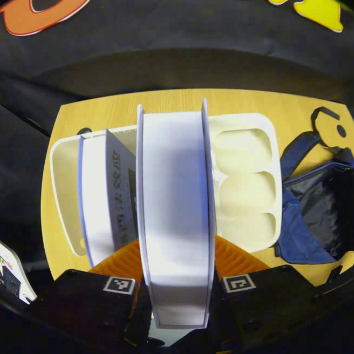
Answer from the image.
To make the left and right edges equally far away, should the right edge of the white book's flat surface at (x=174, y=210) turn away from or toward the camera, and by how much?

turn it 1 degree away from the camera

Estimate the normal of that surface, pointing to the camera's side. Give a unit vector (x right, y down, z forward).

(0.00, -0.15, -0.99)

